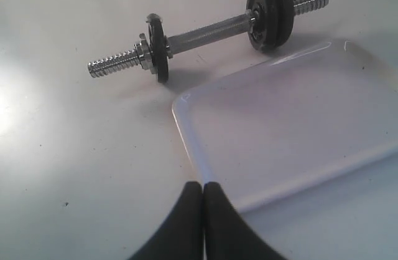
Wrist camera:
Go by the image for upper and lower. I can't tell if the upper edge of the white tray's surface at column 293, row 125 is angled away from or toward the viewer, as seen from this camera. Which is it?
away from the viewer
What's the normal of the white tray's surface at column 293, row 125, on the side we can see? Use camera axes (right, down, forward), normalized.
[-0.20, -0.69, -0.70]
